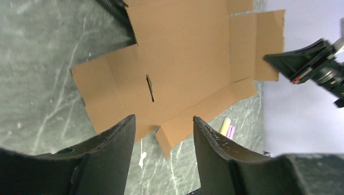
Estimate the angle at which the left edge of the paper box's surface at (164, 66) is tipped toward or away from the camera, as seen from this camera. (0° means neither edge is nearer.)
Toward by 35°

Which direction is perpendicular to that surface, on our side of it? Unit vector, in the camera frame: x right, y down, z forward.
[0.61, 0.21, -0.76]

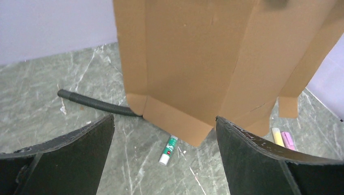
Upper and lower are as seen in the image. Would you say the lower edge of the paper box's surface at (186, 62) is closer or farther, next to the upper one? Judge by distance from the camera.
Farther

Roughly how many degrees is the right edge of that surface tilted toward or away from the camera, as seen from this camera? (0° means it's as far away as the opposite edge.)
Toward by 28°

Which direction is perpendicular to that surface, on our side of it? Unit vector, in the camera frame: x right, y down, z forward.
[-0.49, 0.53, -0.69]

